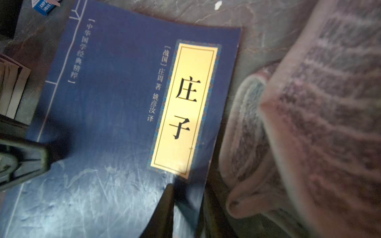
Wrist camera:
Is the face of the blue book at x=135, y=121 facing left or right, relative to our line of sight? Left.
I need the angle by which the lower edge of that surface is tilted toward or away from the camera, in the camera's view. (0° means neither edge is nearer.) 3° toward the camera.
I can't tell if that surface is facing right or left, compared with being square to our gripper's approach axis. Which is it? Left.
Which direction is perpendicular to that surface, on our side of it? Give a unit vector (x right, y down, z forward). x=-0.19, y=-0.06, z=-0.98
